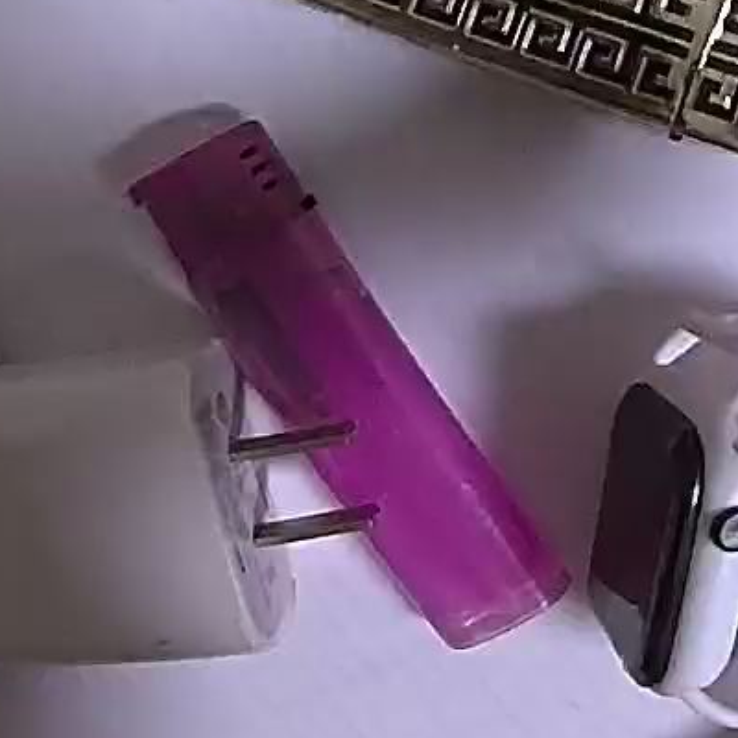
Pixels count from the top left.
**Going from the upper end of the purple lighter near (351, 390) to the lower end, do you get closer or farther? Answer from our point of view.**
farther

